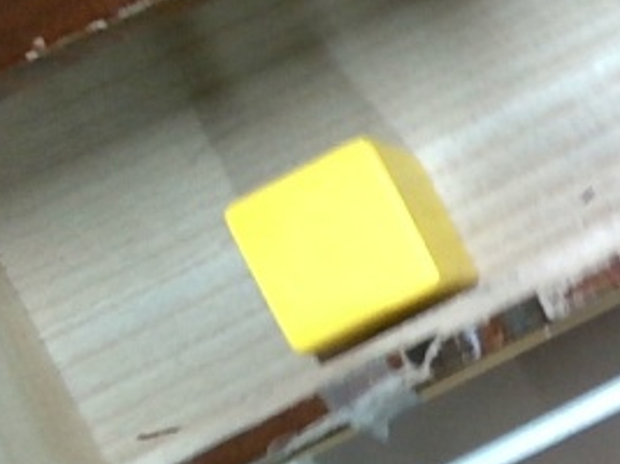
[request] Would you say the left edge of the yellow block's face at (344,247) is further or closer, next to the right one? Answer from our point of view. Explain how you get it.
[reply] Normal (right, down, forward): x=-0.38, y=-0.05, z=-0.92
Result: further
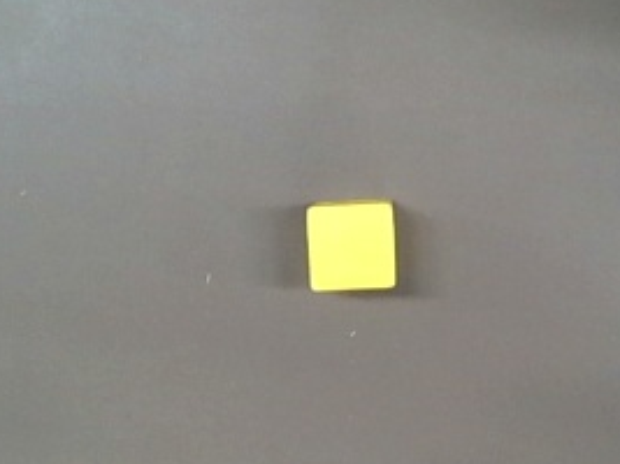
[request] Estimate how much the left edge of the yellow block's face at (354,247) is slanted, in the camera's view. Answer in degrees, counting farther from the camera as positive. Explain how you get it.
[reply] Normal (right, down, forward): x=-0.11, y=0.08, z=-0.99
Result: 3
